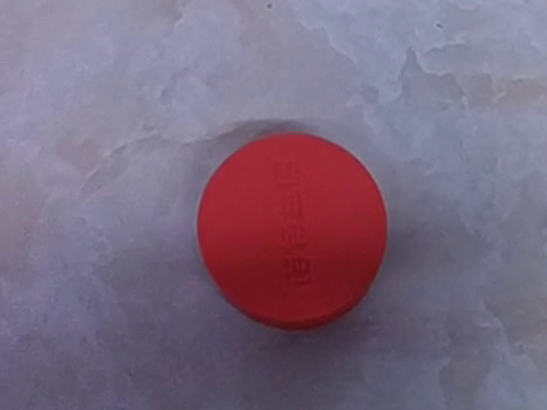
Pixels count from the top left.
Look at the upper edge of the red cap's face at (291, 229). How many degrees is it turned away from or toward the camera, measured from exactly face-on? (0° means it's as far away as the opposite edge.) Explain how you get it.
Normal (right, down, forward): x=-0.05, y=-0.30, z=-0.95
Result: 15 degrees away from the camera.
